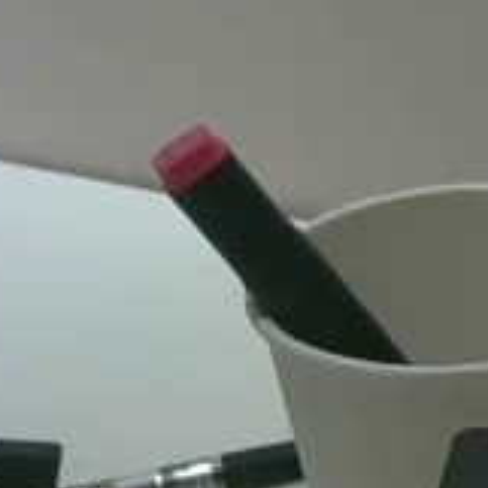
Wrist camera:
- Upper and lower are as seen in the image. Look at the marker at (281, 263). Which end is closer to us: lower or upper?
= the upper end
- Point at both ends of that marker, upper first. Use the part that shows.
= (167, 147) and (390, 375)
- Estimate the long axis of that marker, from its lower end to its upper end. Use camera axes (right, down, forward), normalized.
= [-0.63, -0.68, -0.38]
